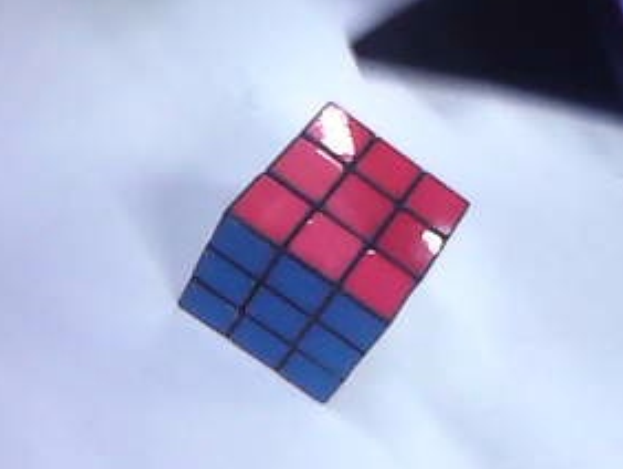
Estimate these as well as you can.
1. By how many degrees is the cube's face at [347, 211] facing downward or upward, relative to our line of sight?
26° upward
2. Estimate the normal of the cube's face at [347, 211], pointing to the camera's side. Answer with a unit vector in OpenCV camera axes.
(0.28, -0.40, -0.87)
